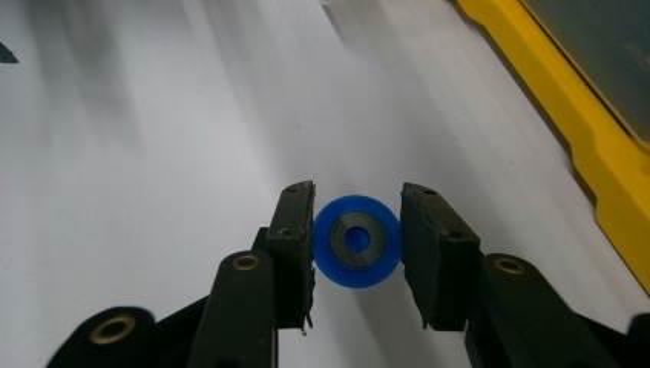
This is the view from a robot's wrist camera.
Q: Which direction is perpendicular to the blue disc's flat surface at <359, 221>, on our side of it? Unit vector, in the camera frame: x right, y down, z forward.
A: x=-0.01, y=-0.25, z=-0.97
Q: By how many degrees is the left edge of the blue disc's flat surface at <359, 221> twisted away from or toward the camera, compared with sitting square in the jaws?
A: away from the camera by 1 degree
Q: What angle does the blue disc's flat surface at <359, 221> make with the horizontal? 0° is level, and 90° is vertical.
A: 6 degrees
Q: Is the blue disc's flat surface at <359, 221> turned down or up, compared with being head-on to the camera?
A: up
